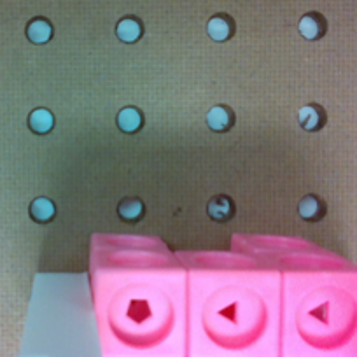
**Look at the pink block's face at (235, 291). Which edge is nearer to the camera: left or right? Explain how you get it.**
Normal (right, down, forward): x=0.18, y=0.05, z=-0.98
Result: the left edge

